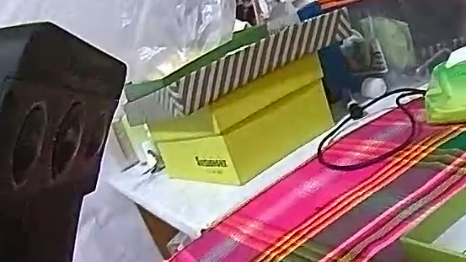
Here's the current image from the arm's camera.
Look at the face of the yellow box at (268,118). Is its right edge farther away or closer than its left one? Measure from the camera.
farther away
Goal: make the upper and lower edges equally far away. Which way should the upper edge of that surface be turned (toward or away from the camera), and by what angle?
turn it away from the camera by 2 degrees
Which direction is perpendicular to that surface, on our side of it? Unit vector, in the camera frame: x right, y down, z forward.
[0.42, 0.04, -0.91]
